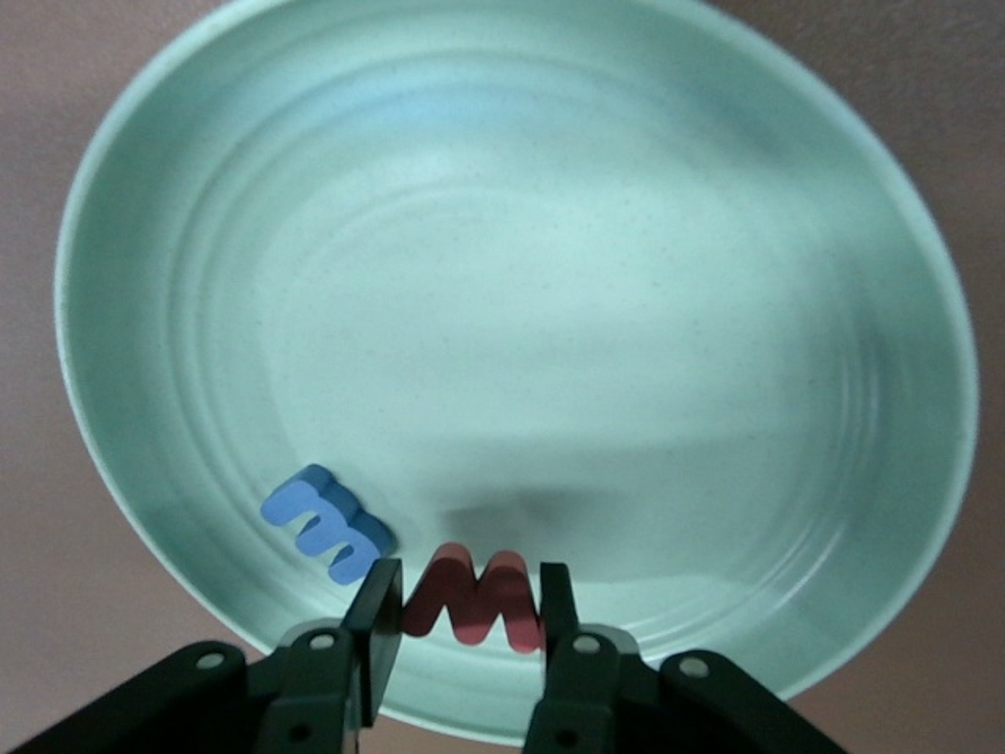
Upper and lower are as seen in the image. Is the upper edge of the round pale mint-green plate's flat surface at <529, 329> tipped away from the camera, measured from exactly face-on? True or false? false
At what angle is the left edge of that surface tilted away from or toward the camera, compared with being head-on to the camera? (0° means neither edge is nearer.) away from the camera by 9°
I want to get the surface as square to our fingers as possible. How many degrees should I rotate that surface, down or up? turn it up by 24°
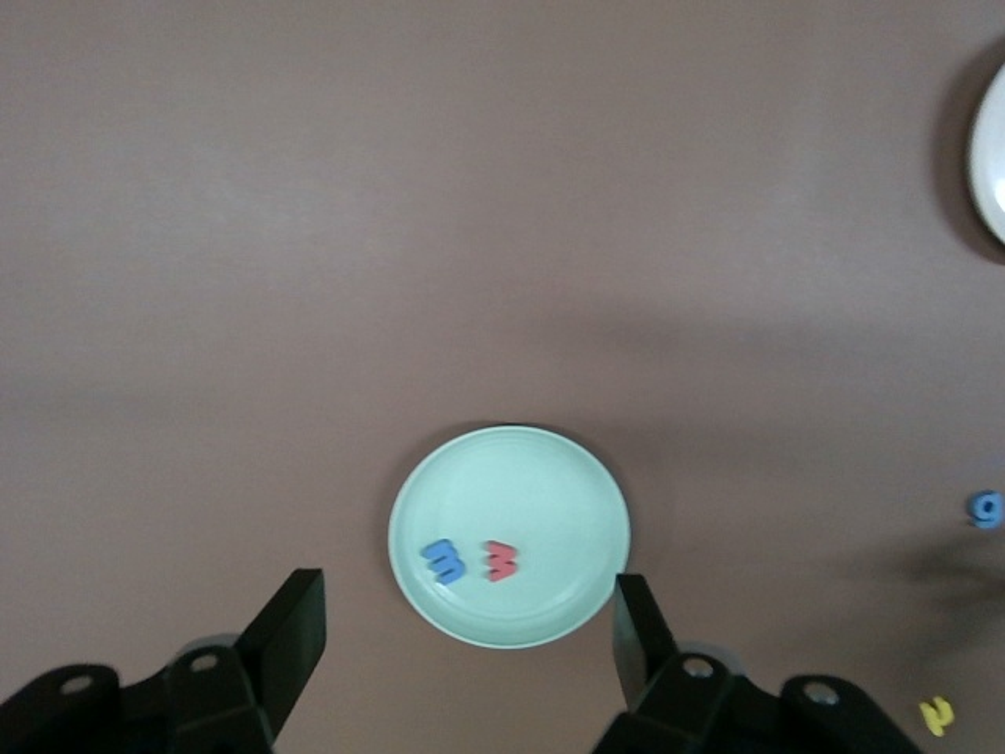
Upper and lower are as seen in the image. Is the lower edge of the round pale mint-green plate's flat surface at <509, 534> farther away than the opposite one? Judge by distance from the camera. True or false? true
